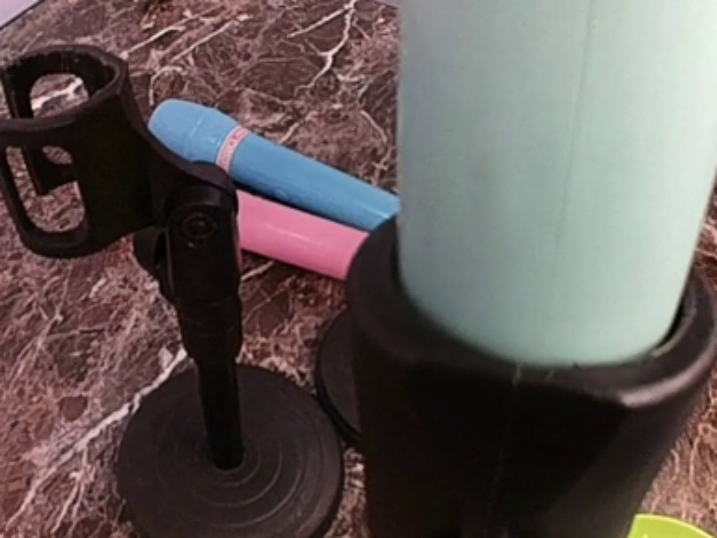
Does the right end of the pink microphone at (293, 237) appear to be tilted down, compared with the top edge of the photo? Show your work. Ends: right (355, 260); left (230, 214)
Result: yes
